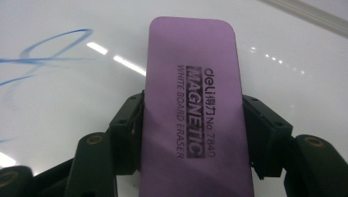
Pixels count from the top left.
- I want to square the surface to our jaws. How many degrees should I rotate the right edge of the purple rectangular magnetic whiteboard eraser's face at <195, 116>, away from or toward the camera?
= turn it toward the camera by 3 degrees
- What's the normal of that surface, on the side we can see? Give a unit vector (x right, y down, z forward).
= [0.06, -0.23, -0.97]
